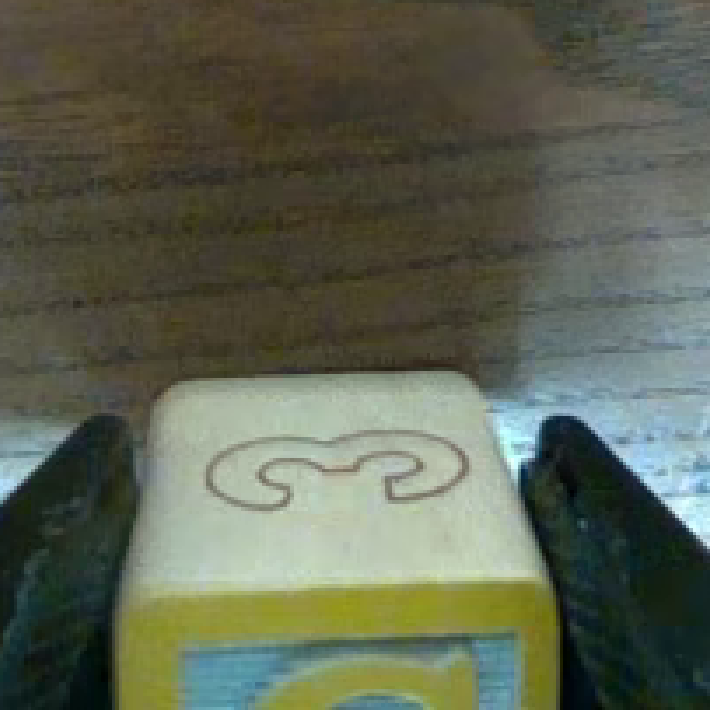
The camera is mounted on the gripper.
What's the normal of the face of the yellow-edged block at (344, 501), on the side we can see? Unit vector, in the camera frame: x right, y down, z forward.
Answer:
[-0.01, -0.89, -0.46]
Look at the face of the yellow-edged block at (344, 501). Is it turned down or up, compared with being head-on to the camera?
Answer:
up
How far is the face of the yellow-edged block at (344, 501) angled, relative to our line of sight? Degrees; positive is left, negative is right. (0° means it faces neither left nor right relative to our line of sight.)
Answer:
1
